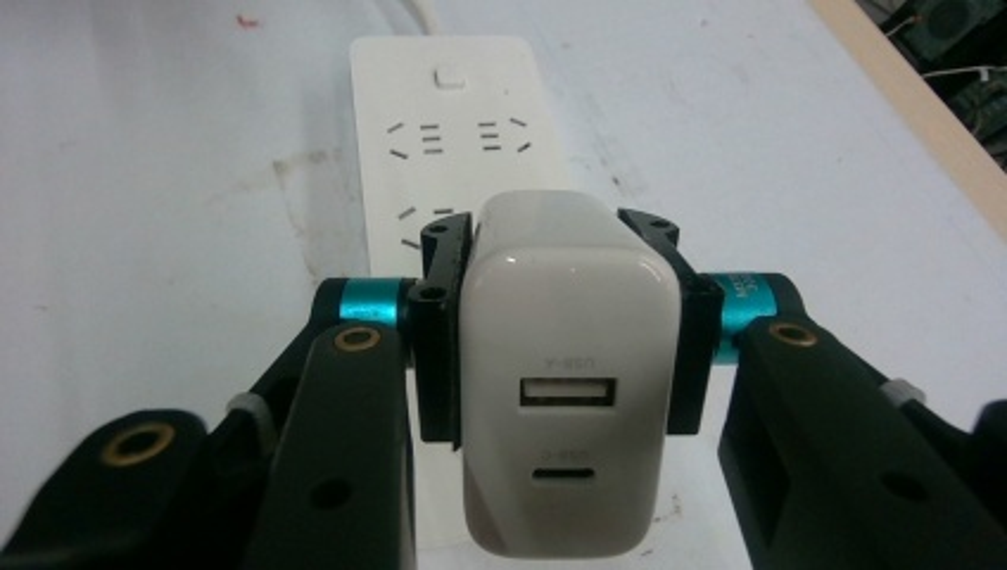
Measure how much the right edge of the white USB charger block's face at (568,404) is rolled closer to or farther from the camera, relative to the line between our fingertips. closer to the camera by 1 degree
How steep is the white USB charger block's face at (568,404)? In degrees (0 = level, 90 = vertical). 42 degrees
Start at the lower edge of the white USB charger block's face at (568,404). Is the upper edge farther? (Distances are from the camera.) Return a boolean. false
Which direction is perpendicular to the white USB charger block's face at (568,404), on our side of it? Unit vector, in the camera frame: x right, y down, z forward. x=0.00, y=0.29, z=-0.96
